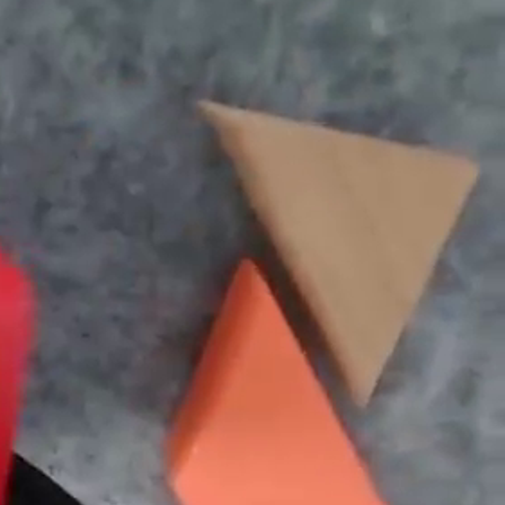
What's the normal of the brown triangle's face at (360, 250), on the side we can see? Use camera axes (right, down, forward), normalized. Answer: (0.21, 0.29, -0.93)
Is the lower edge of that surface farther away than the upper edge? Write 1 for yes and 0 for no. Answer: 1
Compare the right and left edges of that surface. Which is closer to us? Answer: Left.
